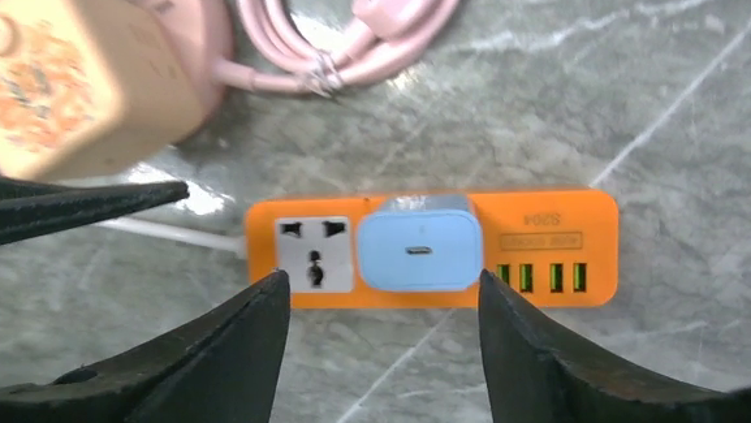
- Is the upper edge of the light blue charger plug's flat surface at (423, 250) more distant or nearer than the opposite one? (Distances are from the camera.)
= nearer
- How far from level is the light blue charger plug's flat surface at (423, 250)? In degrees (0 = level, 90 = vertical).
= 0°
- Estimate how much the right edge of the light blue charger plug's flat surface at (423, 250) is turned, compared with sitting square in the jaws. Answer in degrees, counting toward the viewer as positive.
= 7
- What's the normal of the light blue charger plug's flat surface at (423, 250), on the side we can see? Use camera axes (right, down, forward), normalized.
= x=-0.17, y=0.12, z=-0.98
